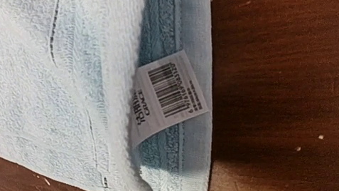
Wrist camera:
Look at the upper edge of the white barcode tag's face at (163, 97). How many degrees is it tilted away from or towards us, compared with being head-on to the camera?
towards by 2°

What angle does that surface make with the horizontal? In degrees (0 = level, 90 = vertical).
33°

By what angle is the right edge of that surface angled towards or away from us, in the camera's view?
away by 6°

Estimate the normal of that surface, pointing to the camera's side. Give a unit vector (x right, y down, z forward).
[0.13, 0.03, -0.99]

